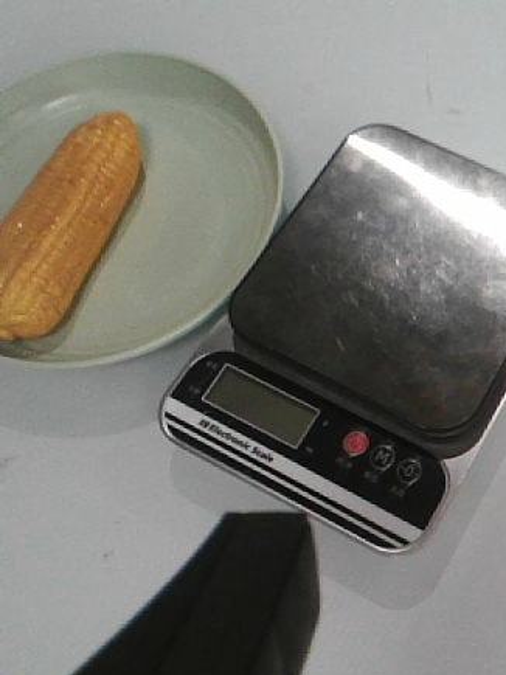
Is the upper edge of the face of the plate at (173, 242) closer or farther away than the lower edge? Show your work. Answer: Normal (right, down, forward): (-0.28, -0.41, -0.87)
Result: farther away
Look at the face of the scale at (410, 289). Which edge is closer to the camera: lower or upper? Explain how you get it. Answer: Normal (right, down, forward): (-0.27, -0.40, -0.88)
Result: the lower edge
